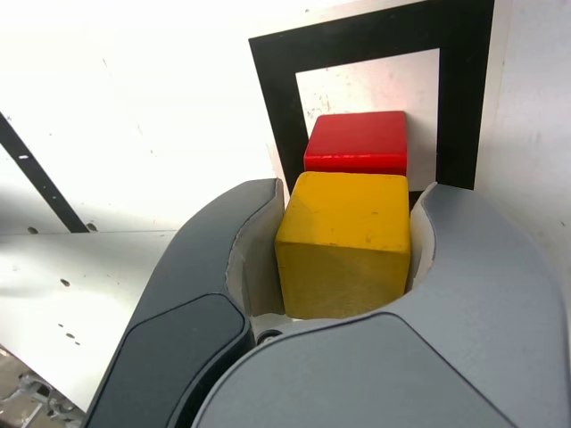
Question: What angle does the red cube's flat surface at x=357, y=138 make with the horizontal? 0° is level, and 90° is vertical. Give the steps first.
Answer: Normal (right, down, forward): (-0.15, -0.78, -0.61)
Up: (-0.21, 0.62, -0.75)
Result: 90°

